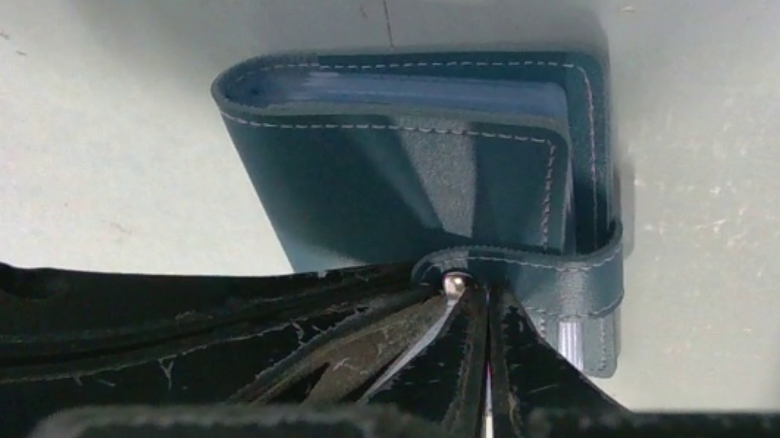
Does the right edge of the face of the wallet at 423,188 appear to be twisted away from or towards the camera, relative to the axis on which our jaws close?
Towards.

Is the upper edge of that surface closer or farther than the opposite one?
Closer.

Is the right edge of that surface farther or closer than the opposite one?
Closer.

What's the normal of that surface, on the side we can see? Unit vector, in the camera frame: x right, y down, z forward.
(-0.32, 0.65, -0.69)

